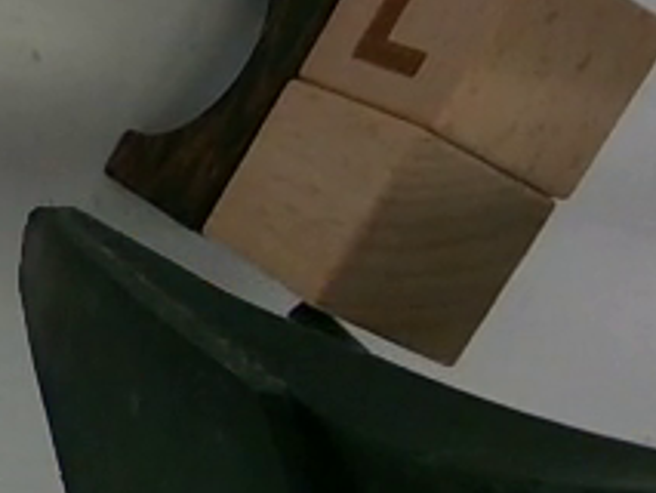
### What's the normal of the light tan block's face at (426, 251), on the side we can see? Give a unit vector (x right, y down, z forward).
(0.60, 0.36, -0.71)

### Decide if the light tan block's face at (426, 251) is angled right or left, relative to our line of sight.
right

